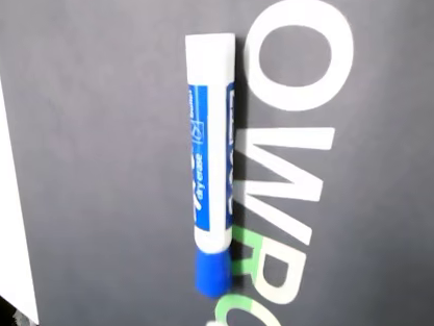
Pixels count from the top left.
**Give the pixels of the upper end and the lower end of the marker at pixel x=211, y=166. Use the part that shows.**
x=209, y=34 and x=213, y=297

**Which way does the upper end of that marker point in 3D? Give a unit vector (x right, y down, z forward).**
[-0.01, -0.94, -0.34]

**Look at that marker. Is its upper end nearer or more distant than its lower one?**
nearer

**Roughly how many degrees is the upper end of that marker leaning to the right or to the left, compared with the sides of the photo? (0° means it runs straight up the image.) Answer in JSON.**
{"direction": "left", "degrees": 1}

